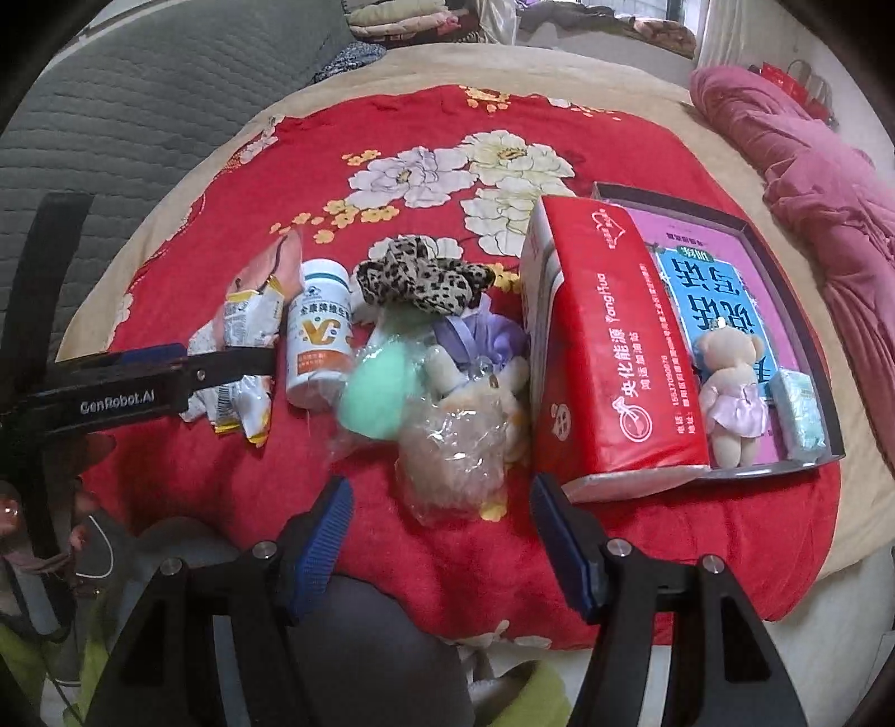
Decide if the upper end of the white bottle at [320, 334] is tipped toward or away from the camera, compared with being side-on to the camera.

away

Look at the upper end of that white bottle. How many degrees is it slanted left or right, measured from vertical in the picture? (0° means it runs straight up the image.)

right by 7°

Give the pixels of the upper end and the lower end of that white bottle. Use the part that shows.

[331, 260] and [312, 410]

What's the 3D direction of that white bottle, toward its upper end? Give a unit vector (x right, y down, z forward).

x=-0.08, y=-0.88, z=0.48

